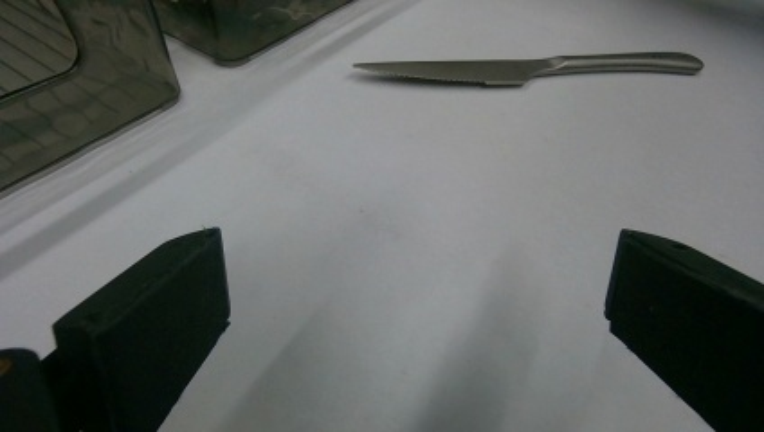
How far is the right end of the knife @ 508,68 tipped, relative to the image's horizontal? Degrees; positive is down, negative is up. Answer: -2
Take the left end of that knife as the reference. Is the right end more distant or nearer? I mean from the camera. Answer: more distant
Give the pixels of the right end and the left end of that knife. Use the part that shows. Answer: 703,60 and 354,75
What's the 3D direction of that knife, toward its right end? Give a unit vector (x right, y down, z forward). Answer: (0.96, -0.14, 0.25)
